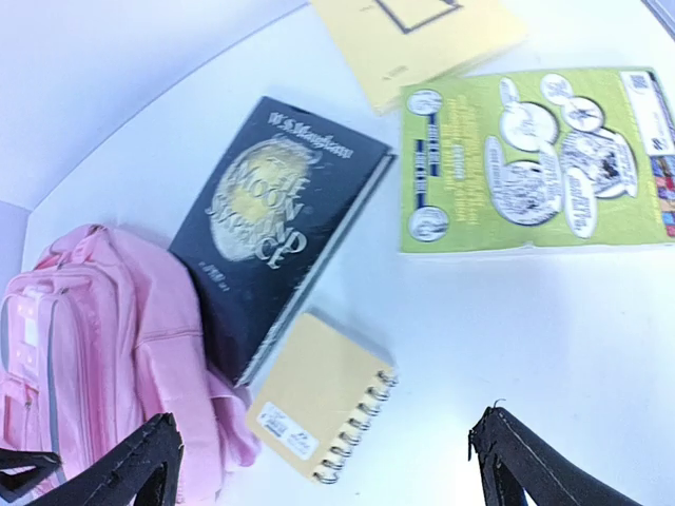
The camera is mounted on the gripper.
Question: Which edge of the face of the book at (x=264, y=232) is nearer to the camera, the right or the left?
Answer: right

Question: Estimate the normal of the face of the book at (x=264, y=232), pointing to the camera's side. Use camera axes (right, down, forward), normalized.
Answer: x=-0.41, y=-0.22, z=-0.89

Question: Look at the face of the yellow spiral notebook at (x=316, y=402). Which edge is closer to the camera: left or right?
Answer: right

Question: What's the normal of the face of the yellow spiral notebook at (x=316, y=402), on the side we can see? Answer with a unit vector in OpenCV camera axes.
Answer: x=-0.42, y=-0.26, z=-0.87

